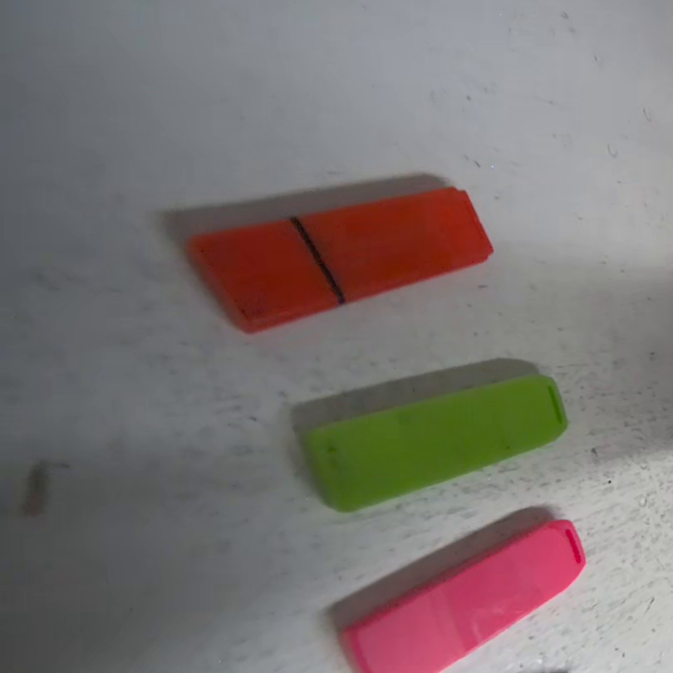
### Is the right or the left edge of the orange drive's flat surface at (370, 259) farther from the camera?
The right edge

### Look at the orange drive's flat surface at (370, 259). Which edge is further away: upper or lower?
The upper edge

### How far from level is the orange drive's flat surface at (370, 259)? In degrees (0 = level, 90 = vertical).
1°

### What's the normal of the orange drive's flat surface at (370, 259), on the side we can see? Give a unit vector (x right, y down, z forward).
(0.31, -0.15, -0.94)

